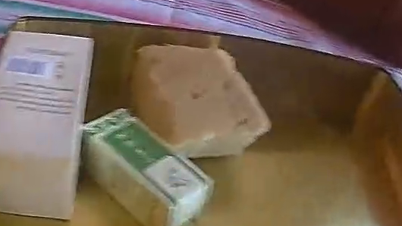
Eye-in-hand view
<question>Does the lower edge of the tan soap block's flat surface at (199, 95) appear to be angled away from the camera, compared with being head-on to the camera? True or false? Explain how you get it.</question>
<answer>Normal (right, down, forward): (0.21, -0.65, -0.73)
Result: false</answer>
